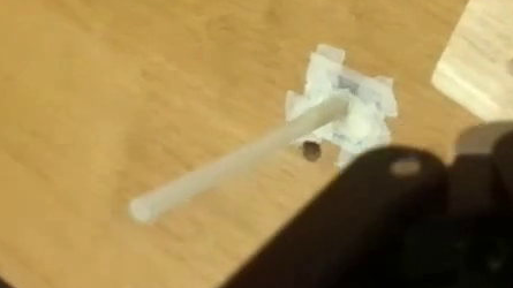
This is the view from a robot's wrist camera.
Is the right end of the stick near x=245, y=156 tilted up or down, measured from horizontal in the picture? up
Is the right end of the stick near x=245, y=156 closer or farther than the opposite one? farther
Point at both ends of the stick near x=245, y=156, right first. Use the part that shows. x=349, y=100 and x=132, y=217
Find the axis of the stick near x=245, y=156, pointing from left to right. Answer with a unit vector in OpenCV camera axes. x=0.62, y=-0.33, z=0.71
